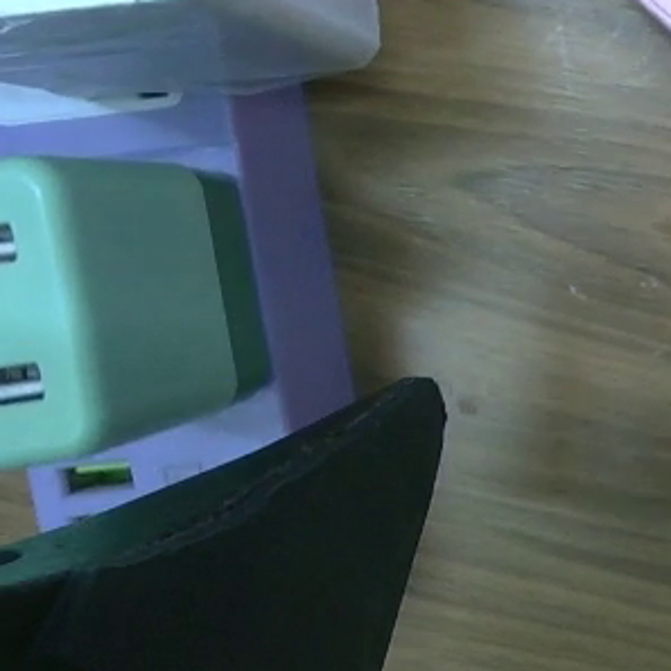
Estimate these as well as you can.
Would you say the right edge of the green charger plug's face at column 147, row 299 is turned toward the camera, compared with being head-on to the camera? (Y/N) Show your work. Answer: Normal (right, down, forward): (0.90, -0.11, -0.42)
Result: N
